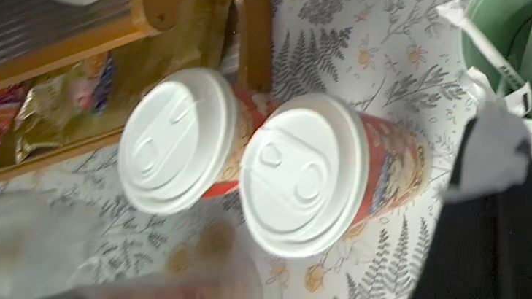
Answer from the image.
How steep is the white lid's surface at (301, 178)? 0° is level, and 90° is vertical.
3 degrees.
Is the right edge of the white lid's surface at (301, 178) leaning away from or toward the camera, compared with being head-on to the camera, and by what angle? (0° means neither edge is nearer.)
32 degrees toward the camera.
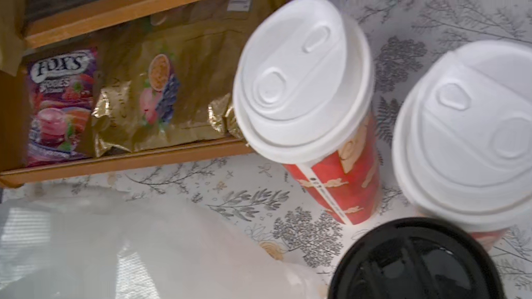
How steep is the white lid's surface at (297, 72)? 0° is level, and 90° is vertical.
5 degrees.
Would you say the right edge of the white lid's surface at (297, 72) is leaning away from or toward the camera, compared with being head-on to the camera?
Toward the camera.
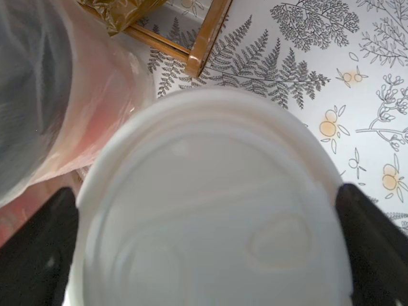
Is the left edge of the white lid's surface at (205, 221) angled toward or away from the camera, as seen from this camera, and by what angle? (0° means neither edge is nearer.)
6 degrees away from the camera.
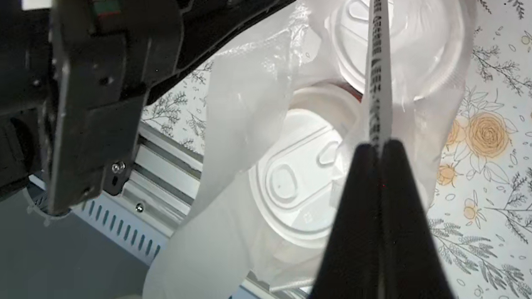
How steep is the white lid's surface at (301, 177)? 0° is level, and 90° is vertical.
4 degrees.
